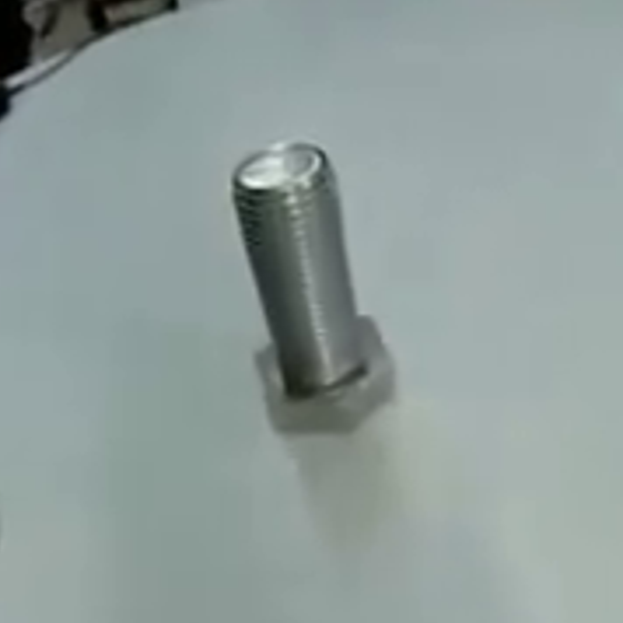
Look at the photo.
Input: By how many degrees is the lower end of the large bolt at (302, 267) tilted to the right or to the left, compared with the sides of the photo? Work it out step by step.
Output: Ends: lower (329, 393); upper (277, 143)
Result: 12 degrees right.
